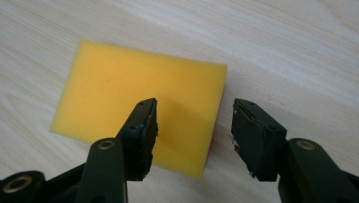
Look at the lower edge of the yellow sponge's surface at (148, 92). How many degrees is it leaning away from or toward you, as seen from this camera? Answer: 10 degrees toward me.
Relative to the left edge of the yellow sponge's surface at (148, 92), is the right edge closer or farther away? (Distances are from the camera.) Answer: Closer.
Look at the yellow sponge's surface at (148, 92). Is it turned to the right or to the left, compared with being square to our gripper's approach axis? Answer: To the left.
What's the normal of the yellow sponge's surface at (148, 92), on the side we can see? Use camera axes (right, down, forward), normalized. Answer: (-0.19, -0.12, -0.97)
